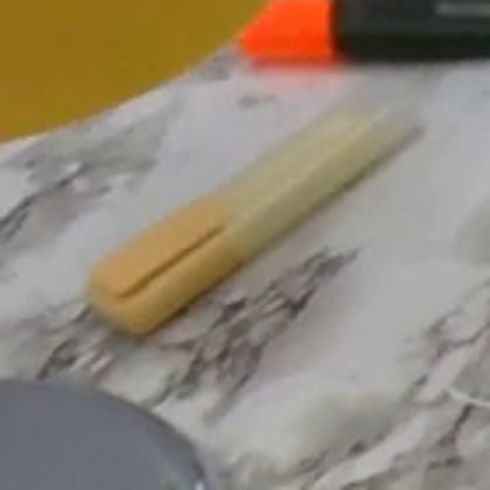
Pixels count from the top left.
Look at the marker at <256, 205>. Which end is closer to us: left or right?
The left end.
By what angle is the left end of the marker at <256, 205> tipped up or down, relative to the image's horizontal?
34 degrees down.
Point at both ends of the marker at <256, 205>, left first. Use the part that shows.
<98, 312> and <403, 106>
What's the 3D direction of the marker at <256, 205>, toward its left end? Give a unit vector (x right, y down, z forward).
[-0.74, 0.60, -0.30]
